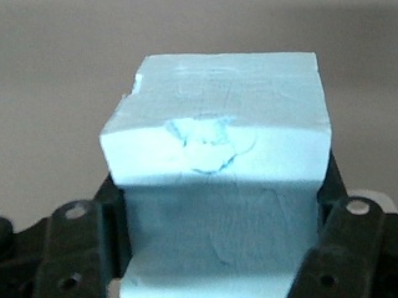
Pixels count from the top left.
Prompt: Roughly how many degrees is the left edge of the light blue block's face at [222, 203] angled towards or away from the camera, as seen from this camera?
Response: away by 6°

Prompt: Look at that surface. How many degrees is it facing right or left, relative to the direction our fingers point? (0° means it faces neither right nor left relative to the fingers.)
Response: left by 1°

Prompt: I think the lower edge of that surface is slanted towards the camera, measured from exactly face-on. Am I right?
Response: no

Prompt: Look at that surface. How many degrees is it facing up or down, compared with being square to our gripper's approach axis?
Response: down by 7°

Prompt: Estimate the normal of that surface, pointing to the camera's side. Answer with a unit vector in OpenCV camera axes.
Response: (-0.13, 0.47, -0.87)

